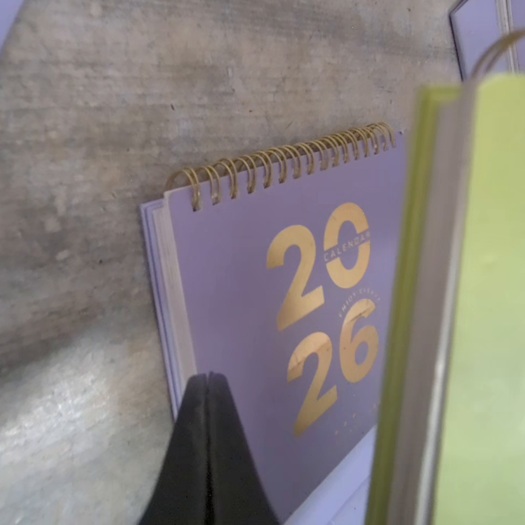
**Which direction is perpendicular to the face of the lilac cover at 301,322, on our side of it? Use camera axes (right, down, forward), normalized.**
(0.69, 0.15, -0.71)

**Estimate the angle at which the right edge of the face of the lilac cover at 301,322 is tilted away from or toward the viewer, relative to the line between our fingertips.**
36° away.

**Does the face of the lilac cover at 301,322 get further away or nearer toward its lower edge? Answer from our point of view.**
Further away.

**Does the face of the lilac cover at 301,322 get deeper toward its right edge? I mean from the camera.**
Yes.

